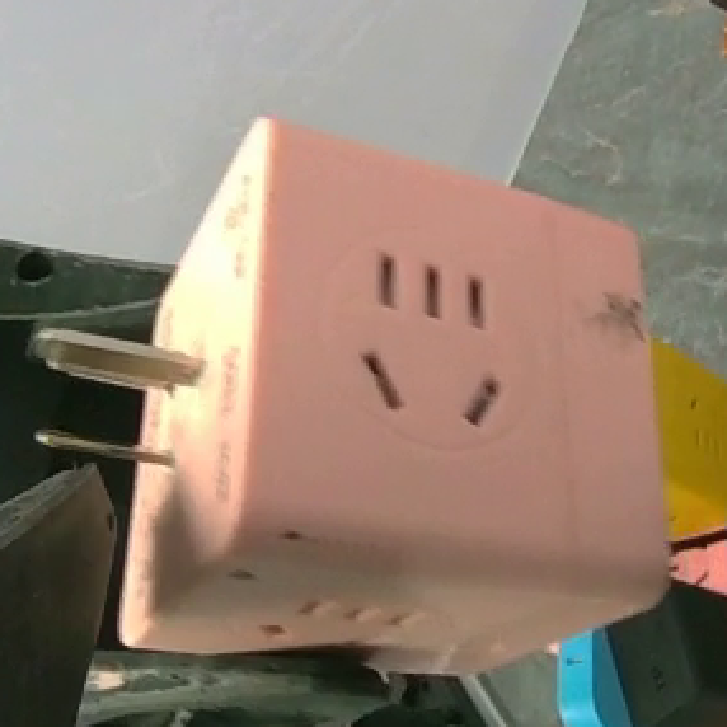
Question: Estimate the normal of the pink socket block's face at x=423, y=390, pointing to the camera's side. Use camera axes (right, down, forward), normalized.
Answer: [0.34, -0.37, -0.86]

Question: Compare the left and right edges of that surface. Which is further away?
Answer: Right.

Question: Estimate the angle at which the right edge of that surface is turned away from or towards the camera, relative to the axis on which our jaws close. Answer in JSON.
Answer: {"direction": "away", "degrees": 24}

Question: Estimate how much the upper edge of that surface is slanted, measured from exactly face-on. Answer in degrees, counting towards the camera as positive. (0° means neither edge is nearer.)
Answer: -22

